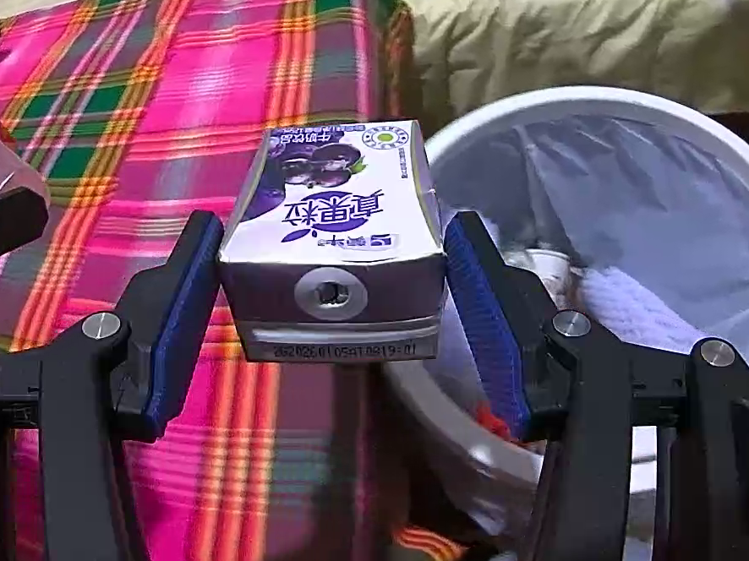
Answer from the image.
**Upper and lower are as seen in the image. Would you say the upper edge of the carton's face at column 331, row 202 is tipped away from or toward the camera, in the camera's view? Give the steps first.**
Normal (right, down, forward): [-0.01, -0.73, -0.68]
Result: Away

